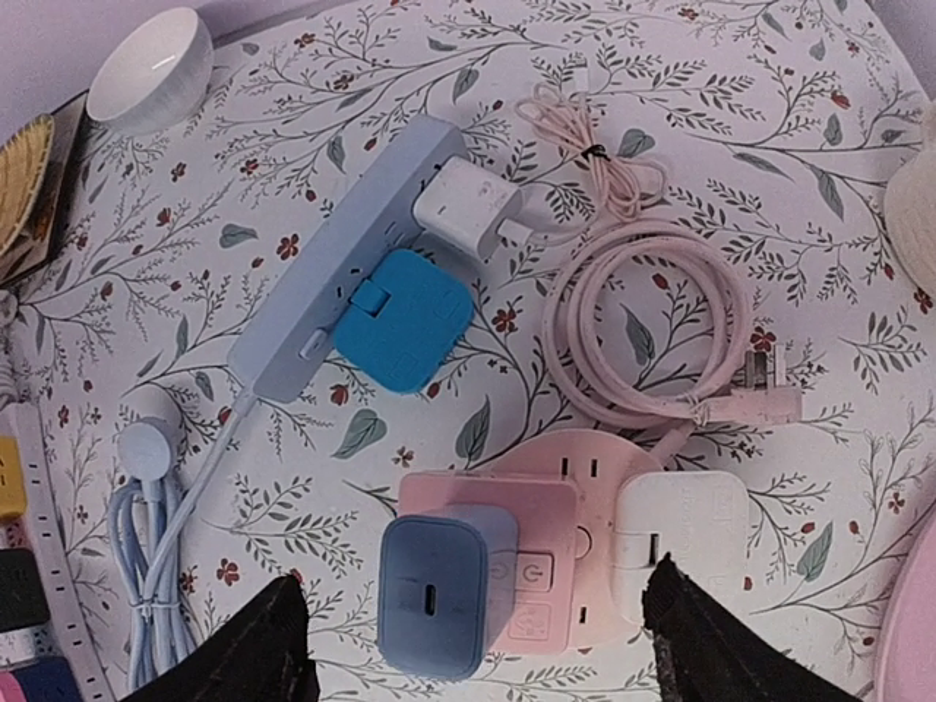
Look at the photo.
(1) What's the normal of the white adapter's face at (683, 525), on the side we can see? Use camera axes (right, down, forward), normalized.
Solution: x=-0.20, y=-0.19, z=-0.96
